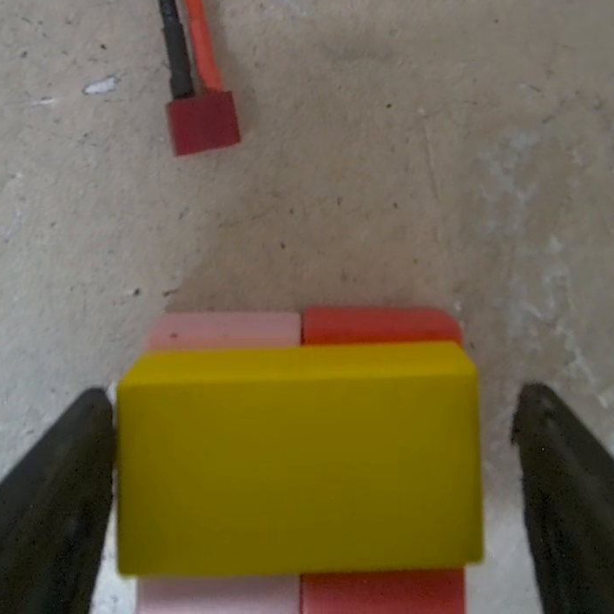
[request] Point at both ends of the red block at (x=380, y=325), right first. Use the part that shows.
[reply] (x=461, y=324) and (x=302, y=326)
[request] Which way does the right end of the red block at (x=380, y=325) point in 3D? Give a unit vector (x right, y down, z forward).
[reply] [1.00, -0.01, 0.03]
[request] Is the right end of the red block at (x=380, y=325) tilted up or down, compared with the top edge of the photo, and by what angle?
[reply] 1 deg up
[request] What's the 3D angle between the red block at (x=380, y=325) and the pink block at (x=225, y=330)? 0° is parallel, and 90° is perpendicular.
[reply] 2 deg
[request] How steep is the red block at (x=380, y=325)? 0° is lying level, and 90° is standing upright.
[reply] 1 deg
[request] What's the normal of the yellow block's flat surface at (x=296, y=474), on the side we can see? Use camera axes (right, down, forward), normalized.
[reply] [0.03, 0.19, -0.98]
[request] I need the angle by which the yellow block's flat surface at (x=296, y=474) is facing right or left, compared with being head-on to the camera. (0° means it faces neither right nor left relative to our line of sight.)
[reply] 1 deg right
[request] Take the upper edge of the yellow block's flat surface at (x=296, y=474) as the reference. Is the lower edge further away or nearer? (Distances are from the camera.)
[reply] further away
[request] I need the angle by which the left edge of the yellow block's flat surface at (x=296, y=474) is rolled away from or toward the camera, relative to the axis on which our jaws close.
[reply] 1 deg toward
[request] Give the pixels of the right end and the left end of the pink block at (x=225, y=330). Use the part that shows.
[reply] (x=301, y=328) and (x=145, y=333)
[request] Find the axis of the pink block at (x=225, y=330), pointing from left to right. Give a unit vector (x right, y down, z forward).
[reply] [1.00, -0.03, 0.00]
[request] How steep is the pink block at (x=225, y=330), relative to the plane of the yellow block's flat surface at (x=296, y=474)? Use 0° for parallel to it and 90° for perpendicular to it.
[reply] 1 deg
